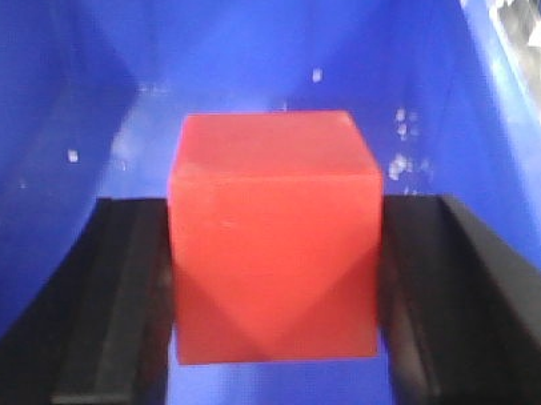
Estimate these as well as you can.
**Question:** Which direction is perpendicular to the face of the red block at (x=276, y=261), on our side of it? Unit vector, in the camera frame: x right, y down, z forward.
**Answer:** (0.04, 0.52, -0.85)

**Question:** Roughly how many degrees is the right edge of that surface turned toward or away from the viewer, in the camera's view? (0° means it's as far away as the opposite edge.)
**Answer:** 3 degrees away.

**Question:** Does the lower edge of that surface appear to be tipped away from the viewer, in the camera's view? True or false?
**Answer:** True.

